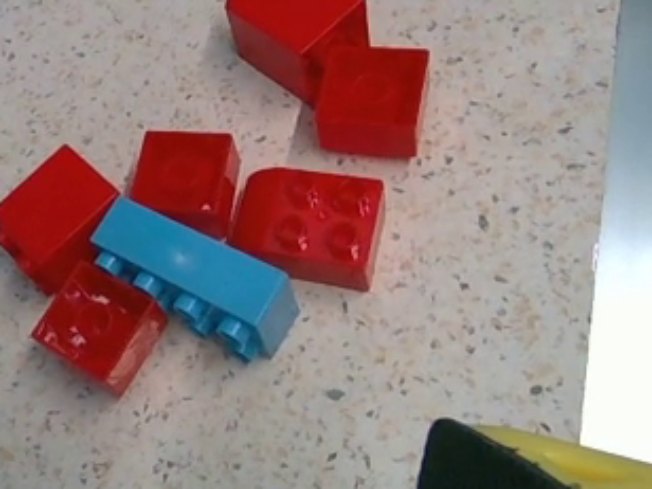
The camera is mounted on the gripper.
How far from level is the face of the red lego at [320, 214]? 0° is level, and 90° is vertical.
2°
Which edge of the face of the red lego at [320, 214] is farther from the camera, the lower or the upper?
the upper edge
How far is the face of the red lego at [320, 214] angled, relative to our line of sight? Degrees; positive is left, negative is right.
6
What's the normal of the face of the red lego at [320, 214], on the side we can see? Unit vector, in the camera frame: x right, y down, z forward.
(-0.08, -0.38, -0.92)
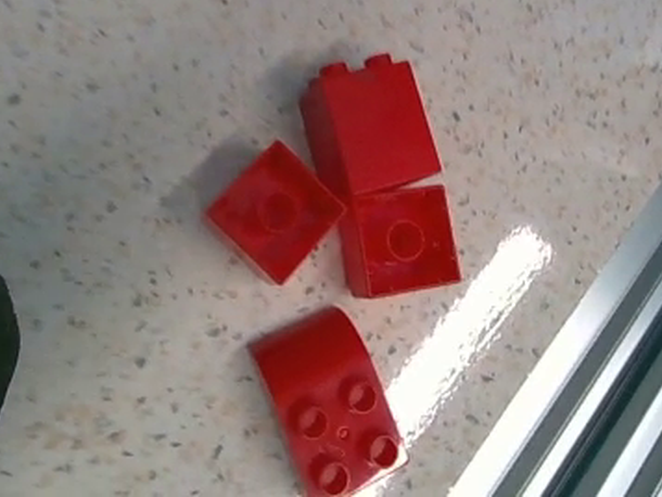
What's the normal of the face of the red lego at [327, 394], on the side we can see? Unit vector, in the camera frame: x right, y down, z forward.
(0.19, 0.00, -0.98)
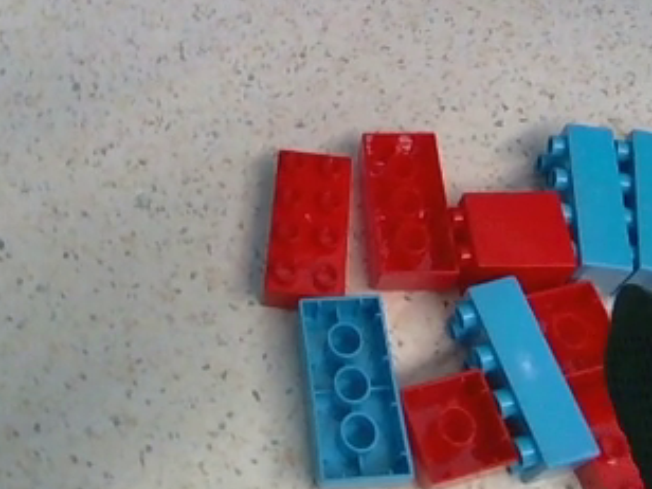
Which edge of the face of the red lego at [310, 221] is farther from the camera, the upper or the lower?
the upper edge
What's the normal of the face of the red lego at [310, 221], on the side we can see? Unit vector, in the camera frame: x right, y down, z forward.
(0.08, -0.40, -0.91)
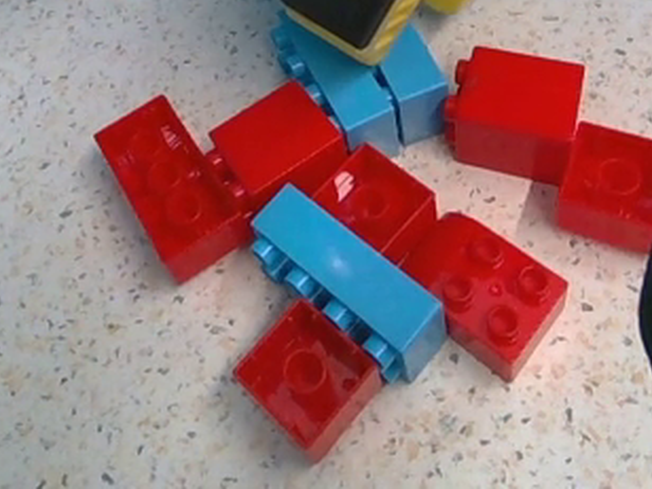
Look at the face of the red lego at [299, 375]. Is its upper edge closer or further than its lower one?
further
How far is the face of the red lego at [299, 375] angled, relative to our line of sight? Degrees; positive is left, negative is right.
5
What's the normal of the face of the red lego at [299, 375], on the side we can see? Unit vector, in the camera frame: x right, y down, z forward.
(-0.06, -0.42, -0.91)
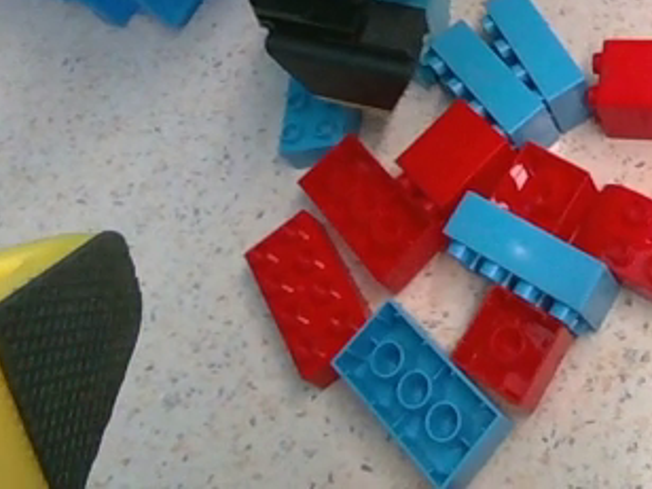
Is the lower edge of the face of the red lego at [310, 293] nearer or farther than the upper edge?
nearer
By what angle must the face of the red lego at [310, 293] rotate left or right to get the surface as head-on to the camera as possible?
turn it 29° right
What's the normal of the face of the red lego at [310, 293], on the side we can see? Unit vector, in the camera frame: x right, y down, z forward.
(-0.45, -0.33, -0.83)
